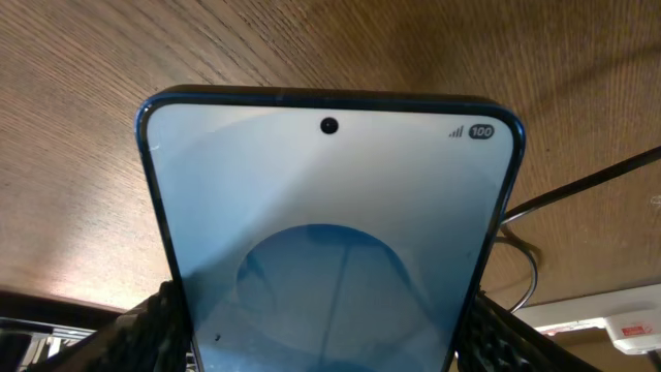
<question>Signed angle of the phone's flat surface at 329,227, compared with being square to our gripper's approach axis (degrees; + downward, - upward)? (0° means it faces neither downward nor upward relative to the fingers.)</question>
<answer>1</answer>
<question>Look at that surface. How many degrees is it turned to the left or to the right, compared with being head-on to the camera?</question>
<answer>4° to the left.</answer>
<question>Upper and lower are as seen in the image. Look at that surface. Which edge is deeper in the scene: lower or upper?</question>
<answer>The lower edge.</answer>
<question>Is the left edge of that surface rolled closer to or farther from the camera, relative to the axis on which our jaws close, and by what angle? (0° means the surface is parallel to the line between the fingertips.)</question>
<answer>3° farther from the camera.</answer>
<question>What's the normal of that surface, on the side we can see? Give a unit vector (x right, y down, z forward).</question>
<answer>[-0.05, 0.45, -0.89]</answer>
